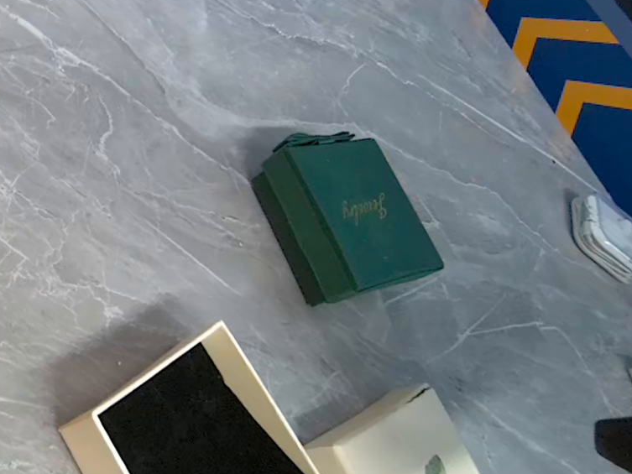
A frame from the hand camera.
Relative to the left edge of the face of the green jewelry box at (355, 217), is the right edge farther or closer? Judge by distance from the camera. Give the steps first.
Normal (right, down, forward): x=0.70, y=-0.42, z=-0.58
Result: farther
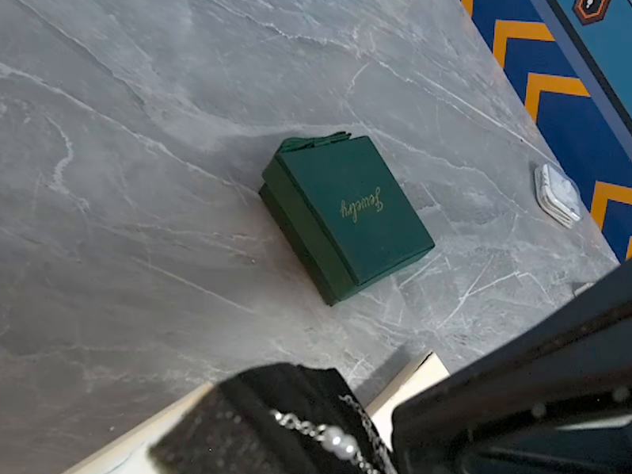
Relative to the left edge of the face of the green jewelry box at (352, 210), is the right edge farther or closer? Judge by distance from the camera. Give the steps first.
Normal (right, down, forward): x=0.50, y=-0.51, z=-0.70
Result: farther
